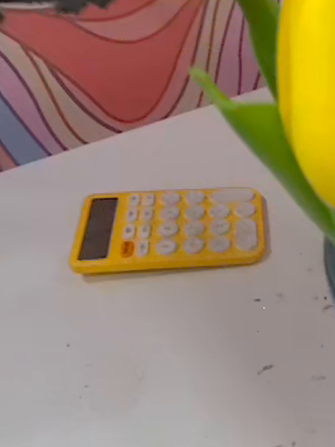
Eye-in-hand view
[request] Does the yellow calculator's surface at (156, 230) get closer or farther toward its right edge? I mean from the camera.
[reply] Closer
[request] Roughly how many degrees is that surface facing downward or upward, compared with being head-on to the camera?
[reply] Up by 53 deg
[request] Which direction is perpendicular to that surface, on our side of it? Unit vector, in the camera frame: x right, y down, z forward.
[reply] [-0.13, -0.79, -0.60]
